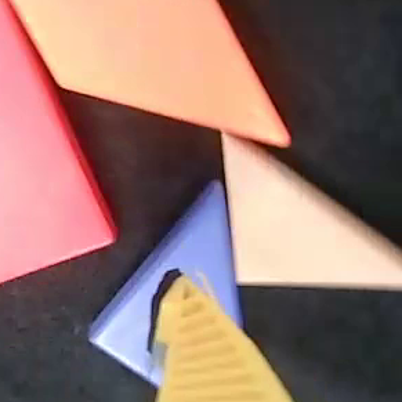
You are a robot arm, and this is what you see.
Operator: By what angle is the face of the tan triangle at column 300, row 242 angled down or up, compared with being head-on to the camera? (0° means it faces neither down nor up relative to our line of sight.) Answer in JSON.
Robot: {"direction": "down", "degrees": 23}
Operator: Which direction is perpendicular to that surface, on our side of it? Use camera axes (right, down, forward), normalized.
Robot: (0.05, 0.33, -0.94)
